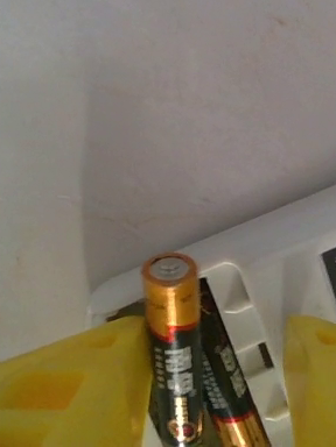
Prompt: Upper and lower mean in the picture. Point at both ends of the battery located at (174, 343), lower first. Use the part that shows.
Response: (182, 446) and (167, 253)

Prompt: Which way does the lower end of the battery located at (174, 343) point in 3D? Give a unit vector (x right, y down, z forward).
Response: [0.07, 0.90, 0.43]

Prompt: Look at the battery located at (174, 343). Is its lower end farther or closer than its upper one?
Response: Farther

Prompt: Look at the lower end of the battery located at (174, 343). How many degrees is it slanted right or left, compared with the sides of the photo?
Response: 5 degrees right

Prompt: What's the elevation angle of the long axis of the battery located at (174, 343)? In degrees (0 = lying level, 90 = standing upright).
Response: 11 degrees

